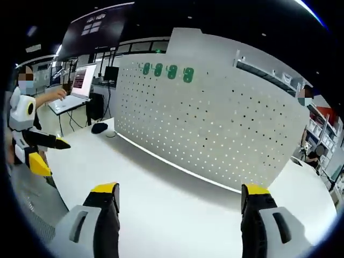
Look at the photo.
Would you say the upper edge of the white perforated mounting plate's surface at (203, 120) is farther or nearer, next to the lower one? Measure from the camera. Nearer.
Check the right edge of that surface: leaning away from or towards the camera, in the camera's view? Towards.
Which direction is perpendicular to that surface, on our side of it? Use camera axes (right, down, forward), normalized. x=-0.45, y=0.29, z=-0.84
